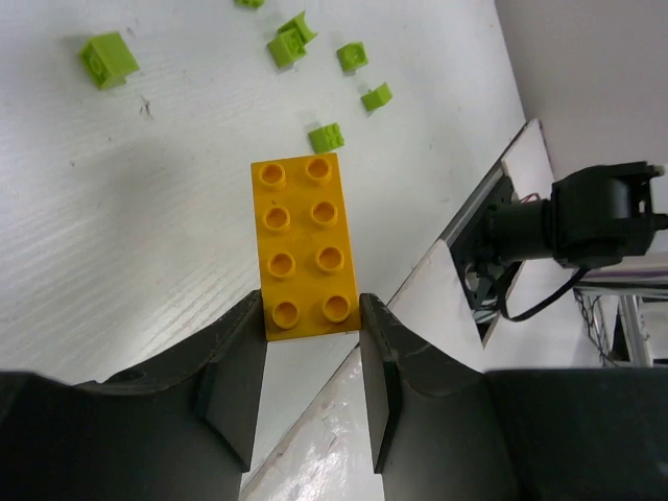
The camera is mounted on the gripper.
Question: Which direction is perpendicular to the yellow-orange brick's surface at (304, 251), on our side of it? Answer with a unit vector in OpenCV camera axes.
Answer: (0.00, -0.25, -0.97)

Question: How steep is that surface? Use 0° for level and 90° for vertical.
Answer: 47°

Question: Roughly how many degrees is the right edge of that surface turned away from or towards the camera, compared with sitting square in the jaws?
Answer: 0°

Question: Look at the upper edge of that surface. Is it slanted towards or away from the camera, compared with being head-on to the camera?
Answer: Away

